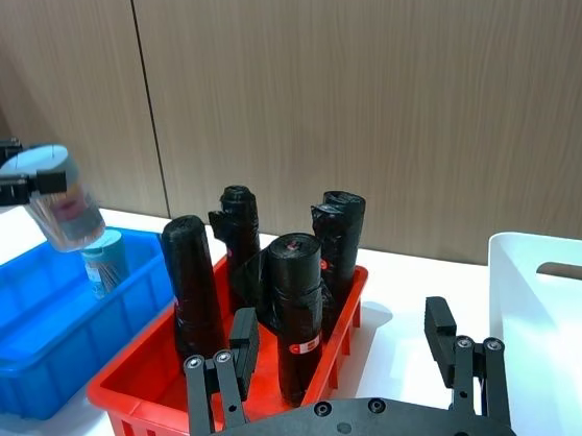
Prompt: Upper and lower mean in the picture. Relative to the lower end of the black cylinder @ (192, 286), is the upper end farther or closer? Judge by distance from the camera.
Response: closer

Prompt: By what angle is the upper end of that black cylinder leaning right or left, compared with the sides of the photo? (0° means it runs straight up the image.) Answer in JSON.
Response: {"direction": "left", "degrees": 10}

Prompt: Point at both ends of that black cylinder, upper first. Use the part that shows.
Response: (180, 217) and (205, 358)

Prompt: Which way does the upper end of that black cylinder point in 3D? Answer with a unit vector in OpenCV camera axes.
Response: (-0.08, -0.92, -0.37)

